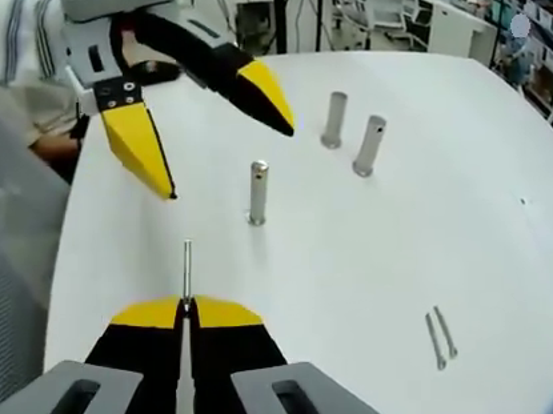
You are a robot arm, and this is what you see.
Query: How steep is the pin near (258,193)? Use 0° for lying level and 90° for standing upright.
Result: 90°
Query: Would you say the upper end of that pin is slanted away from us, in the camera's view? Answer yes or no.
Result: No
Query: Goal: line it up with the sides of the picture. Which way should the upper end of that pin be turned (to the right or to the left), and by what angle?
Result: Turn it to the left by 4°
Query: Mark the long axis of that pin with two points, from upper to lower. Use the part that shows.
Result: (260,161) and (256,225)
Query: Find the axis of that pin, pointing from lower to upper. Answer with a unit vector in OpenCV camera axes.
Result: (0.09, -0.64, -0.76)
